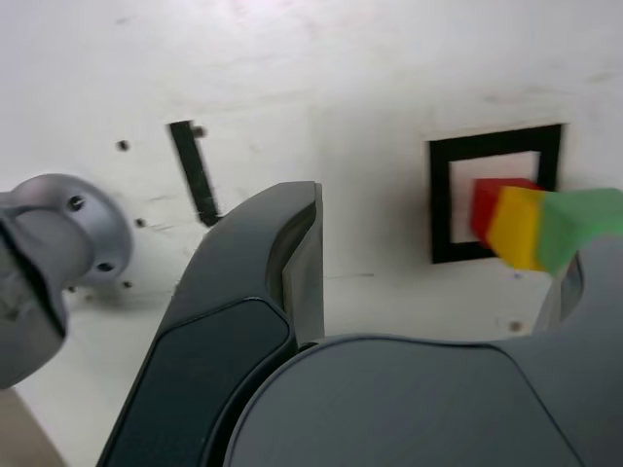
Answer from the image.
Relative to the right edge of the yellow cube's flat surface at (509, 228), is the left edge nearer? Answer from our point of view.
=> nope
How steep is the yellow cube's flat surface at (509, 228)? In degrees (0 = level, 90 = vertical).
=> 87 deg
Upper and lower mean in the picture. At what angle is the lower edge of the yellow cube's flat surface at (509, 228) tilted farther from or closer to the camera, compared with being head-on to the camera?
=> closer to the camera by 1 deg
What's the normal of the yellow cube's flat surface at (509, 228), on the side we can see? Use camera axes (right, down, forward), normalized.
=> x=-1.00, y=0.00, z=0.01
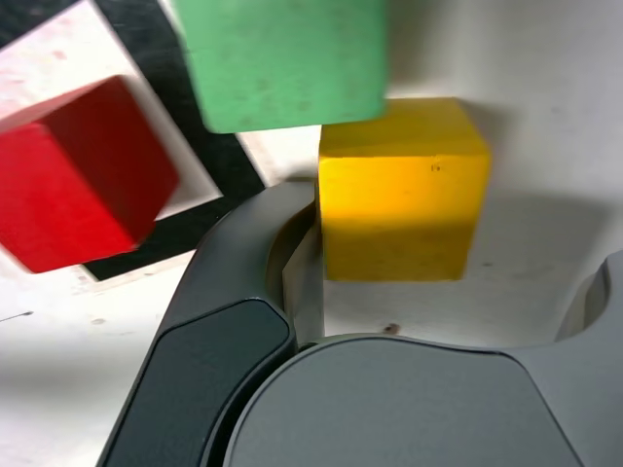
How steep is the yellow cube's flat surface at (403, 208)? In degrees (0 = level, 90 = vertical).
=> 5 deg
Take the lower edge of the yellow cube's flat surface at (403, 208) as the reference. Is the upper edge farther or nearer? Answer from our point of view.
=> nearer
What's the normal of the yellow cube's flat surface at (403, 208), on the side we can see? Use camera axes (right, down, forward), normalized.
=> x=-0.09, y=0.55, z=-0.83
